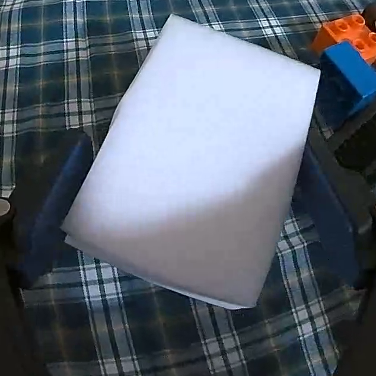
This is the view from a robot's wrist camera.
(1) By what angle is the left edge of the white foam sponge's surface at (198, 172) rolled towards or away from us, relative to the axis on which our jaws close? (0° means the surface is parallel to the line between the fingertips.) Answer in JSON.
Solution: {"direction": "towards", "degrees": 7}
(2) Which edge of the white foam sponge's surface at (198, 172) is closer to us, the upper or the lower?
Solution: The lower edge
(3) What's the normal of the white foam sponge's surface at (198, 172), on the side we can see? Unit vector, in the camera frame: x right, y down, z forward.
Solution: [0.14, -0.19, -0.97]
